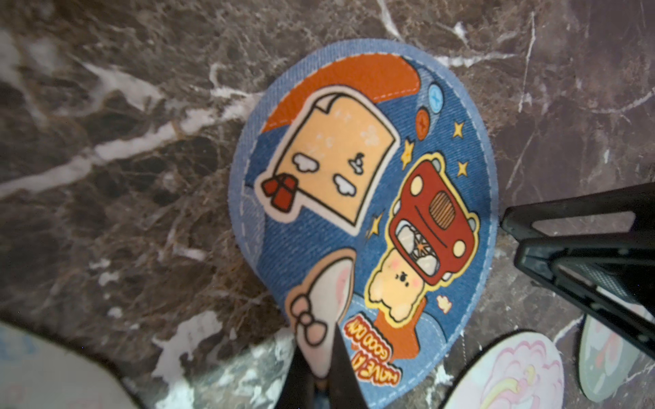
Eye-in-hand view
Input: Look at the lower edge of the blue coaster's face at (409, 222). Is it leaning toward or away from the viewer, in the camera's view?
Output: Away
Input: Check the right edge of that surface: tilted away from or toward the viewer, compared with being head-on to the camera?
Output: Away
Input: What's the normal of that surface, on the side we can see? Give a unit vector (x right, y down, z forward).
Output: (0.42, 0.15, -0.89)
